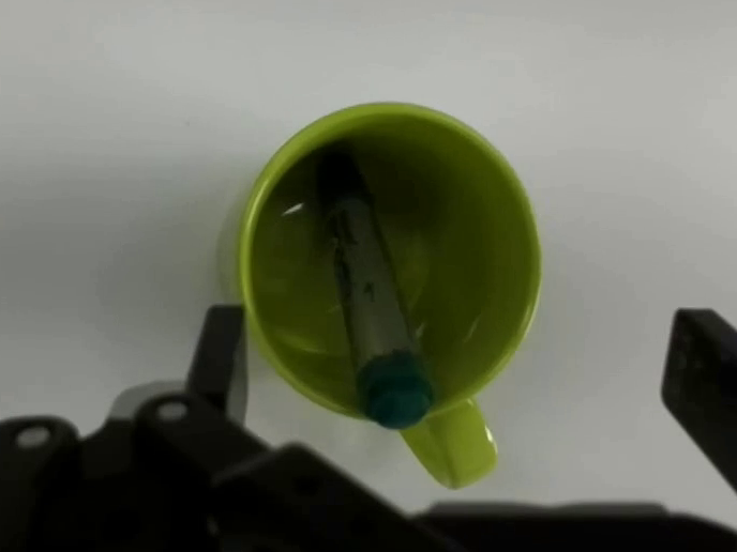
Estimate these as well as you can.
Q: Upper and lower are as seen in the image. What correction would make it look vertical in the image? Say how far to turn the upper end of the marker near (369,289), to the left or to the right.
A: turn it right by 15 degrees
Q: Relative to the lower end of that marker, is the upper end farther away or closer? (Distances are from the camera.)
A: farther away
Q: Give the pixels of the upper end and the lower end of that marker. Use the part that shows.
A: (332,152) and (406,429)
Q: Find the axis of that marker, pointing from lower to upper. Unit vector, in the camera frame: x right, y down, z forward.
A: x=-0.17, y=-0.63, z=0.76
